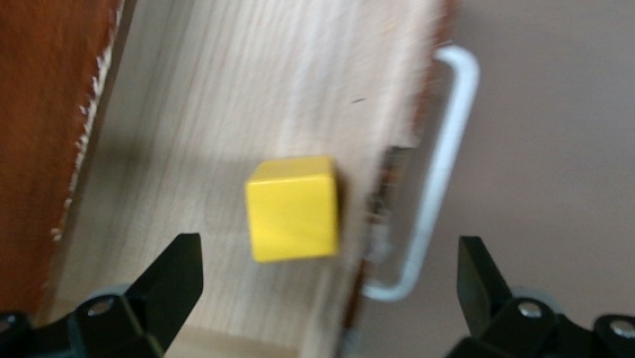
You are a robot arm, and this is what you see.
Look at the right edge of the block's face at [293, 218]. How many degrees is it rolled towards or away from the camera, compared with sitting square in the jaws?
away by 1°

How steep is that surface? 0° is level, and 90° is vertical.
2°

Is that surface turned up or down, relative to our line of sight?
down

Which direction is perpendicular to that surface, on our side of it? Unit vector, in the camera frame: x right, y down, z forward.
(-0.07, 0.29, -0.96)

